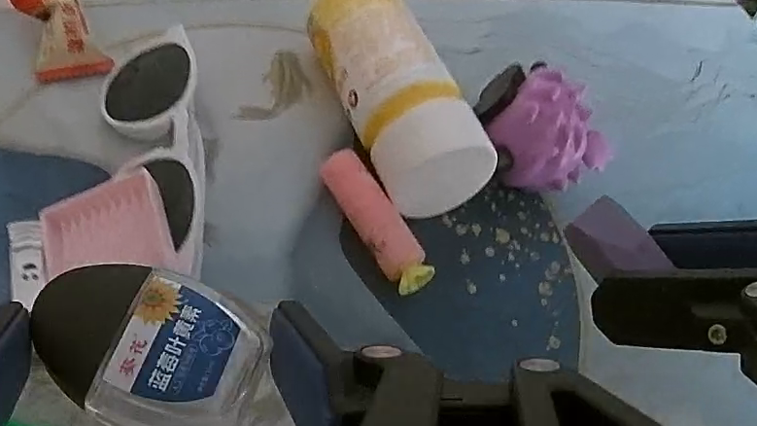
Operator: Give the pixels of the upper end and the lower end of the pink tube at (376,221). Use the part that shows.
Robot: (329,156) and (422,287)
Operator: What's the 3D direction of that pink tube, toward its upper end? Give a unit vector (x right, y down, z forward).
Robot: (-0.55, -0.76, 0.35)
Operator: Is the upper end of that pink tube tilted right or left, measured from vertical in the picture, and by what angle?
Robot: left by 35°
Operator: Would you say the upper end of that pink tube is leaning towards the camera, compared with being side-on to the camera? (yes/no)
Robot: no
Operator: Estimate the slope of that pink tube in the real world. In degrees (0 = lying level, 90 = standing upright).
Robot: 0°
